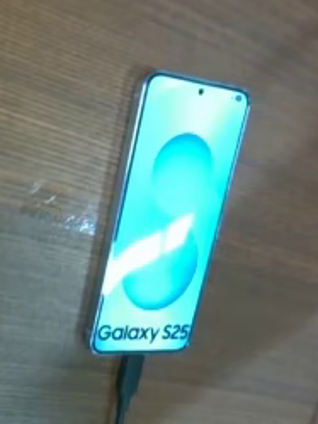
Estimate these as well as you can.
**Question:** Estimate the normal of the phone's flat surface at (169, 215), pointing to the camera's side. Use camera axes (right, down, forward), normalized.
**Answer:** [0.65, 0.18, -0.74]

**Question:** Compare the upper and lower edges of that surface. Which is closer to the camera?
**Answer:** Upper

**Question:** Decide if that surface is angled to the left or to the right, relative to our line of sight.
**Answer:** Right

